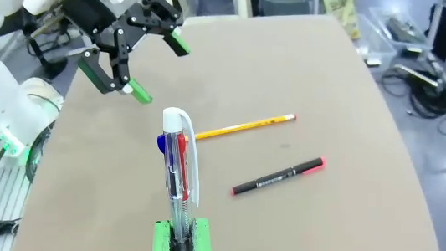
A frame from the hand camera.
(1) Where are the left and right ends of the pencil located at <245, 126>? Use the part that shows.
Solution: <195, 137> and <296, 116>
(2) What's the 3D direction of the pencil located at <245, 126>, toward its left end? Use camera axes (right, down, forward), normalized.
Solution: (-0.98, 0.21, -0.06)
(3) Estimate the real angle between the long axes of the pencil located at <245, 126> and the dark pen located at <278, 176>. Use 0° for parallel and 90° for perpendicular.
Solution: 6°
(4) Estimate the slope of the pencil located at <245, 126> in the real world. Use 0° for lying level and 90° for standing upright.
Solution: 0°
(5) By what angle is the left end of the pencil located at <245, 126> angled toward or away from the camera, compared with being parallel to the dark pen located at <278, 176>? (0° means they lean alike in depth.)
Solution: away from the camera by 4°
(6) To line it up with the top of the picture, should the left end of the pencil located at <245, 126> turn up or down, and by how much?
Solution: turn it up by 12°
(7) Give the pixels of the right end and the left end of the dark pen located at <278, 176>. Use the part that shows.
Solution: <325, 161> and <231, 191>
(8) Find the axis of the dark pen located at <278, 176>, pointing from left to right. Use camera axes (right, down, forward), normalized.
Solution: (0.95, -0.28, 0.13)
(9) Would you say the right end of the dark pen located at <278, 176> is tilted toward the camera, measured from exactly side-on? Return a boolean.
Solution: false
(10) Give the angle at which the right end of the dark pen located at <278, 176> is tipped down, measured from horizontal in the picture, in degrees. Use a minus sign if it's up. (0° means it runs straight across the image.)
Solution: -18
